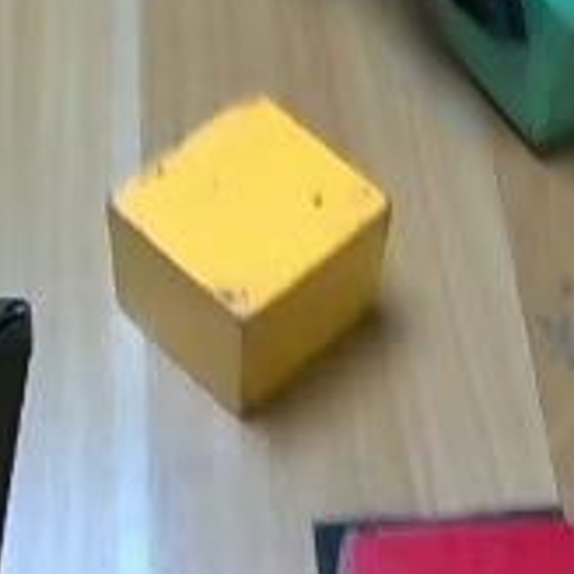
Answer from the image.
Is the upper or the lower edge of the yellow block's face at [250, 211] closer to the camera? Lower.
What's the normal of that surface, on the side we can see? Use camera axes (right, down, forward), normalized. (0.05, -0.53, -0.84)
